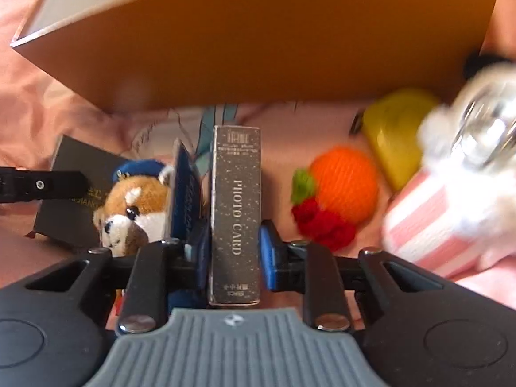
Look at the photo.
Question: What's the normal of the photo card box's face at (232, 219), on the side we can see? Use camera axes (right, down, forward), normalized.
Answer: [0.17, -0.28, -0.95]

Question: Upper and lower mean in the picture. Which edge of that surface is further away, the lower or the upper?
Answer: The upper edge.

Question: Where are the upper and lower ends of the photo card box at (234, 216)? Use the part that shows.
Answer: (235, 125) and (233, 307)

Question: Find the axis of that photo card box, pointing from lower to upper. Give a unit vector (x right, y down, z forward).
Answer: [-0.02, -0.96, 0.28]

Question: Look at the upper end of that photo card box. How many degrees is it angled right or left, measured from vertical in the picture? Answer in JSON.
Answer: {"direction": "none", "degrees": 0}

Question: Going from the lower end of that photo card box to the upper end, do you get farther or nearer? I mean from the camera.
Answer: Farther.

